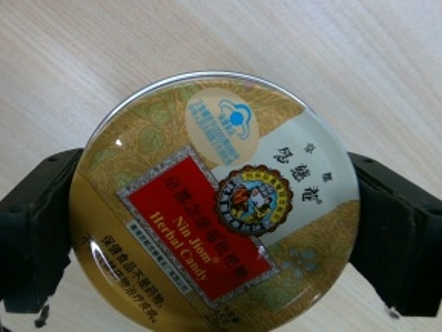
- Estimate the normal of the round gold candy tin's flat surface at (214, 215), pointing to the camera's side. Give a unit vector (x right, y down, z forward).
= [0.10, 0.26, -0.96]
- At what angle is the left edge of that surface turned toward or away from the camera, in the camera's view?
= 5 degrees toward the camera
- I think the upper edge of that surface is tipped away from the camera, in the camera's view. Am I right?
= no
